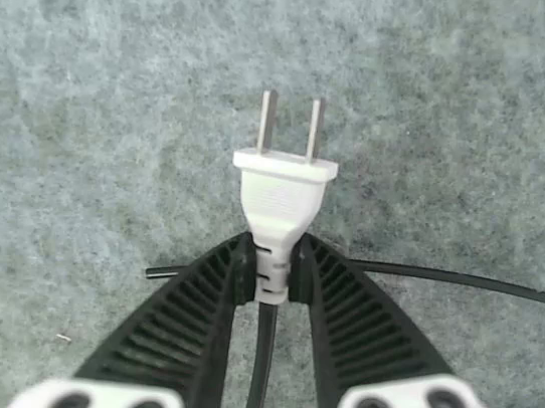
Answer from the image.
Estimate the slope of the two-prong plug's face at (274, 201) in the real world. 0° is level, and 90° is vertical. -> 21 deg
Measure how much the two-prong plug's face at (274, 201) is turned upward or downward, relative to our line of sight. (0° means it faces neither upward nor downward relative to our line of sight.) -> 26 deg down
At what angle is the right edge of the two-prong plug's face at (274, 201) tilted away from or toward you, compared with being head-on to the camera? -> 15 deg toward
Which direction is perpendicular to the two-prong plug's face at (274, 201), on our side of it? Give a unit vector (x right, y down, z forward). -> x=-0.24, y=0.43, z=-0.87
